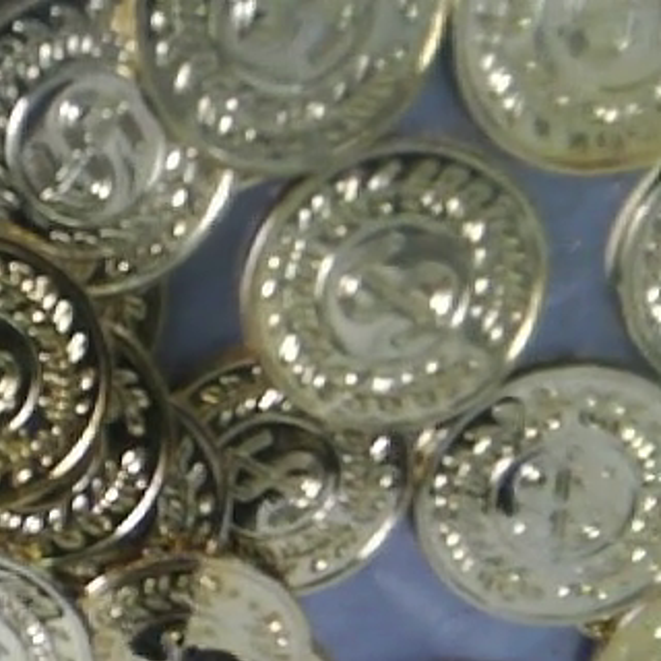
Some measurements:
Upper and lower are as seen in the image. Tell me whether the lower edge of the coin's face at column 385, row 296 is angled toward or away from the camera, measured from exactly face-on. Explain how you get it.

Normal (right, down, forward): (0.24, 0.22, -0.95)
Result: Away from the camera.

